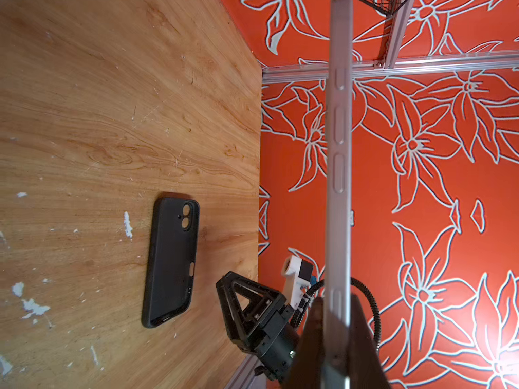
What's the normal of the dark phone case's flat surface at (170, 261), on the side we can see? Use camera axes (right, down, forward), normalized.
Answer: x=0.93, y=0.01, z=-0.36
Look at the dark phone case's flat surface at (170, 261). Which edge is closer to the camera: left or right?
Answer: Left
